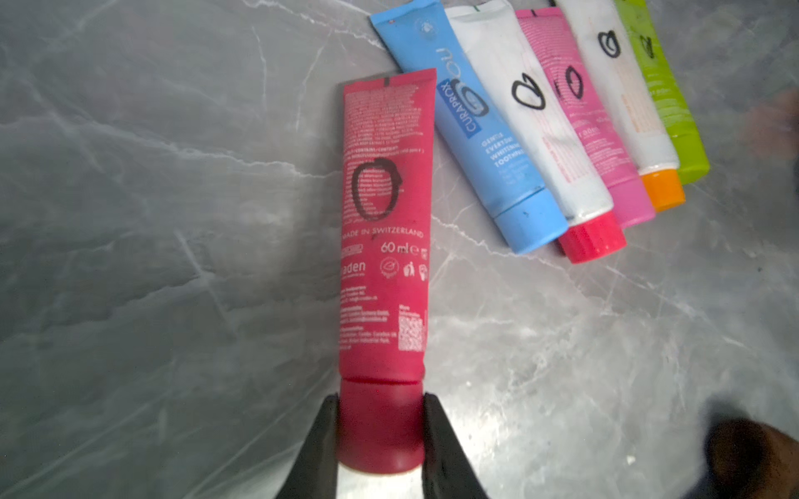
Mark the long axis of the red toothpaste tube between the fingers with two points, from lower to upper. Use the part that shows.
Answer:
380,473 and 389,67
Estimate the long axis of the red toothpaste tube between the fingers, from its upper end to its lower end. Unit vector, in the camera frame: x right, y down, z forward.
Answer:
(-0.01, 0.97, -0.24)
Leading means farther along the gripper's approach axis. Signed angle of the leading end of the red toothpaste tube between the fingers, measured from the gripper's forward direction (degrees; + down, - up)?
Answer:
-49
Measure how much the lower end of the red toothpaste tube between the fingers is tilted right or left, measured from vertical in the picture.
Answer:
left by 1 degree
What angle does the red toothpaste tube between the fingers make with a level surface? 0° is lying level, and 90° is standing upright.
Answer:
3 degrees
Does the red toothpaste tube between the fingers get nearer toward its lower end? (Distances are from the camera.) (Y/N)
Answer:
Y
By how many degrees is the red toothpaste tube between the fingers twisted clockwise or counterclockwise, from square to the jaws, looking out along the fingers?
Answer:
clockwise by 2 degrees
